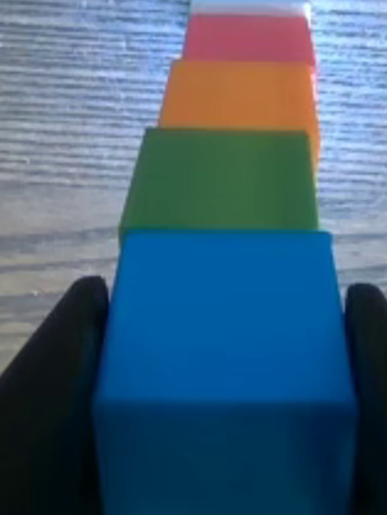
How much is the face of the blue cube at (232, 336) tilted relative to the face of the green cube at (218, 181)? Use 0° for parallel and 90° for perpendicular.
3 degrees.
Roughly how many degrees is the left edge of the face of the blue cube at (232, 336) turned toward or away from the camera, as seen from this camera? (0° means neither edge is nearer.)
2 degrees toward.
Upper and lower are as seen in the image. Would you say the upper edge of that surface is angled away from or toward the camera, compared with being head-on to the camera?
Away.
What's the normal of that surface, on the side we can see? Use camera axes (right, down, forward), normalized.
(0.00, -0.73, -0.68)
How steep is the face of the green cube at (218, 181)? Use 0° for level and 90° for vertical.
82 degrees.
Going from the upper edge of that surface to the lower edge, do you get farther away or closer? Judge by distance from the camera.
Closer.
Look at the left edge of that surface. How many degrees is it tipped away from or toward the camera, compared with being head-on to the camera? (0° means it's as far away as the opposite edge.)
2 degrees away.
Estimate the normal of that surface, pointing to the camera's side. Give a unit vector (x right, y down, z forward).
(-0.04, -0.70, -0.71)
